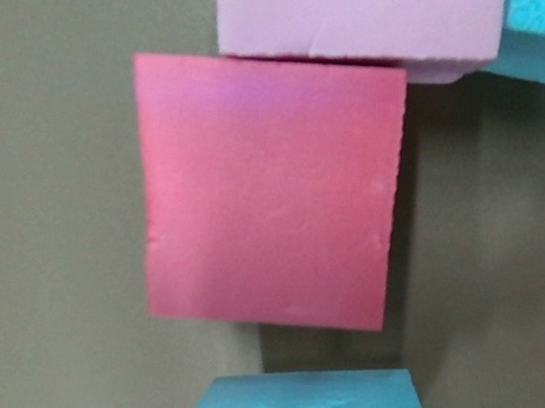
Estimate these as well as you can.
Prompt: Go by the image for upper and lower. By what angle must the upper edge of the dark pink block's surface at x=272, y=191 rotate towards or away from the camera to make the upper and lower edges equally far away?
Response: Turn it away from the camera by 6 degrees

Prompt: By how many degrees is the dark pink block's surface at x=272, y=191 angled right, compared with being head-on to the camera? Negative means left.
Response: -8

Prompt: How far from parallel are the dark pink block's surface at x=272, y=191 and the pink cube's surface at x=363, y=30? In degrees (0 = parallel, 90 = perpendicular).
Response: 0 degrees

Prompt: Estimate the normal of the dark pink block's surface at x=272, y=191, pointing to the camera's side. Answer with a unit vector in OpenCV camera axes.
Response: (-0.13, 0.13, -0.98)

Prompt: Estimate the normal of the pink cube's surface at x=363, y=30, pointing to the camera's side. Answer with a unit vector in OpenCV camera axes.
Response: (-0.13, 0.13, -0.98)

